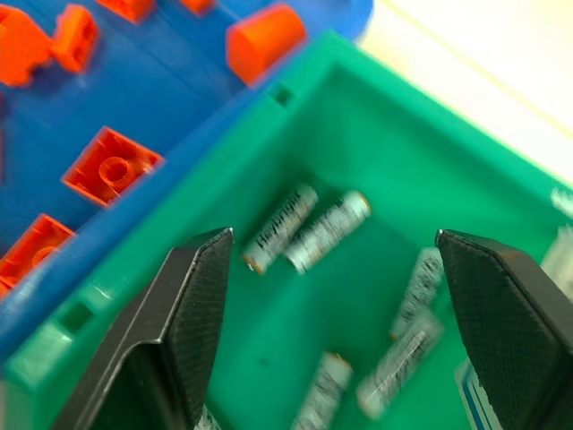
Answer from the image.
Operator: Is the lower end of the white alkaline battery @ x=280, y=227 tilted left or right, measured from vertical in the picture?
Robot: left
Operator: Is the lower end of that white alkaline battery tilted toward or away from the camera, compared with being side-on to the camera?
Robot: toward the camera
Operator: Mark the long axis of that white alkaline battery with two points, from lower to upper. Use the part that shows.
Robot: x=249, y=267 and x=311, y=187
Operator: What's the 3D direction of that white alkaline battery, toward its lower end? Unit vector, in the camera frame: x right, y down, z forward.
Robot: [-0.59, 0.76, -0.26]
